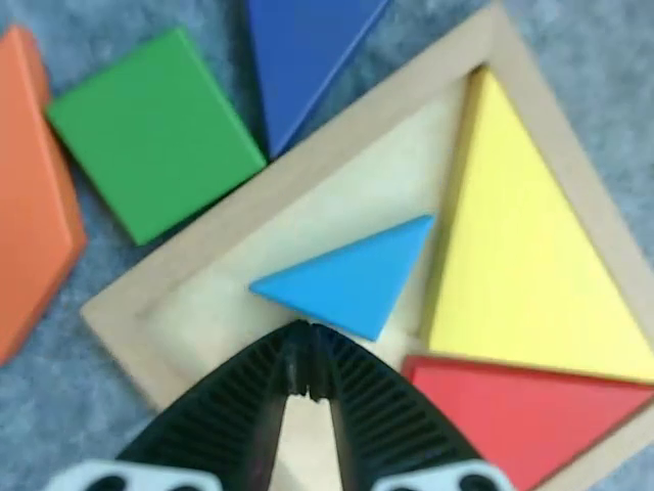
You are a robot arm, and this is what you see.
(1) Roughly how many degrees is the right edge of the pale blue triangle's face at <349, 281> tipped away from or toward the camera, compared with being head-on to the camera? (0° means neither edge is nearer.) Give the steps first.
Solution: Normal (right, down, forward): (0.07, 0.16, -0.98)
Result: 7 deg away from the camera
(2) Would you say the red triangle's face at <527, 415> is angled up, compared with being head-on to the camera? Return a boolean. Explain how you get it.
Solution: Normal (right, down, forward): (0.09, 0.17, -0.98)
Result: False
